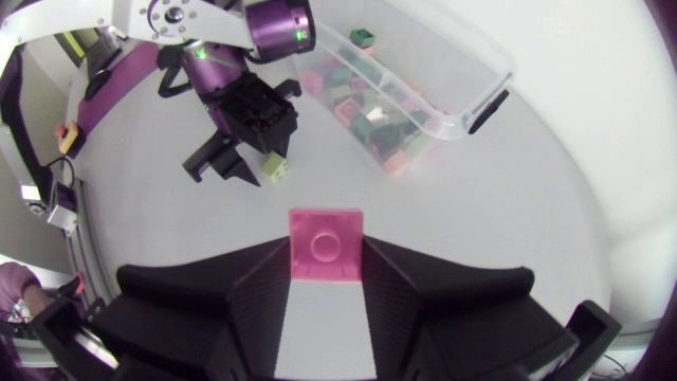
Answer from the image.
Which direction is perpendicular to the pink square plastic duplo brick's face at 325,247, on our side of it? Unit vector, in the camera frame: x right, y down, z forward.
[-0.03, -0.04, -1.00]

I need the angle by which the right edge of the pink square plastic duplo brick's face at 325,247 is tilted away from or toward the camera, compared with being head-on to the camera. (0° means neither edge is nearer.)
toward by 5 degrees

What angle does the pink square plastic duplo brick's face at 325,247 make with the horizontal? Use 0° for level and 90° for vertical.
17 degrees

